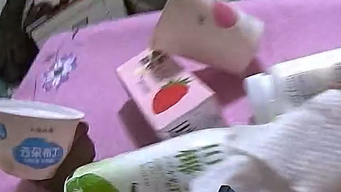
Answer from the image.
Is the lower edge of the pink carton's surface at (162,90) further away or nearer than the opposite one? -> Nearer.
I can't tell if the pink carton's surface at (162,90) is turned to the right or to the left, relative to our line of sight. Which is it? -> Left.
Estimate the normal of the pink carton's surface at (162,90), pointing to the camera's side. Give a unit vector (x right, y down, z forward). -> [-0.42, -0.73, -0.54]
